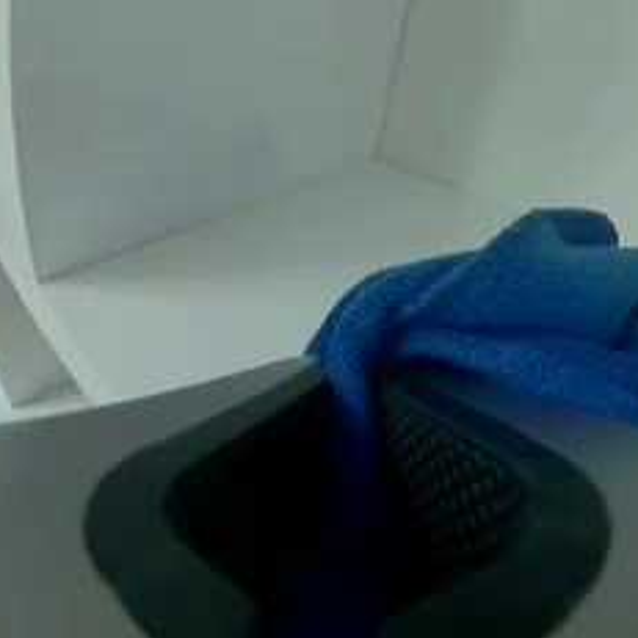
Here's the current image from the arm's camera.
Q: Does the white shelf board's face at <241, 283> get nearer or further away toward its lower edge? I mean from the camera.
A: Nearer.
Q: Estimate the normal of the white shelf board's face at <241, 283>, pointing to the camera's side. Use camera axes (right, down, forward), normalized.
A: [0.15, -0.73, -0.67]
